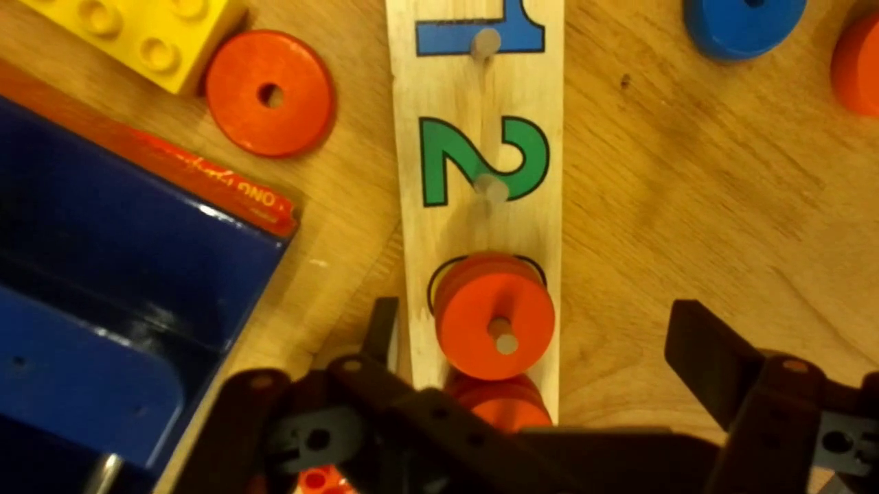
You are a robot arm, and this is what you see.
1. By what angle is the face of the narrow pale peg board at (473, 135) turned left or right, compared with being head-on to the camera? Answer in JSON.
{"direction": "right", "degrees": 8}
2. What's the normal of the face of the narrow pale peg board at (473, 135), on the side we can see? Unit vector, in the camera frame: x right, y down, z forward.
(0.07, 0.27, -0.96)
